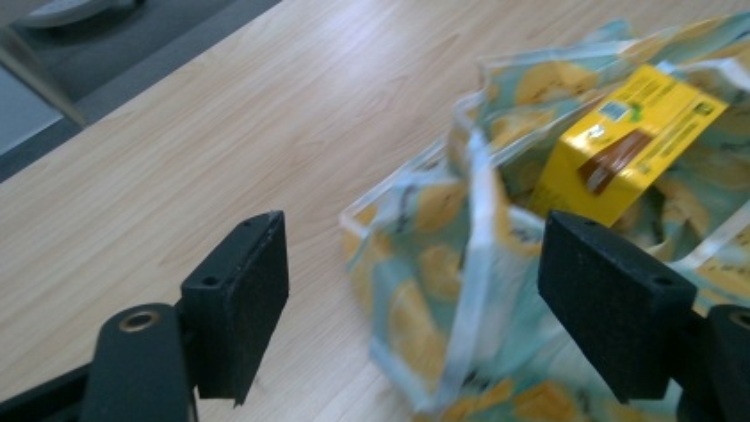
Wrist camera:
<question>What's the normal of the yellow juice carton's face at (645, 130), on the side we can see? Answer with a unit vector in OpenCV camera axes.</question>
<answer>(-0.09, -0.43, -0.90)</answer>
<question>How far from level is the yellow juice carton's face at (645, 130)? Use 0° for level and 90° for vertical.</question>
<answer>3 degrees</answer>
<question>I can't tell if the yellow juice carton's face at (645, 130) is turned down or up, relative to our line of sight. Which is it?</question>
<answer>up</answer>
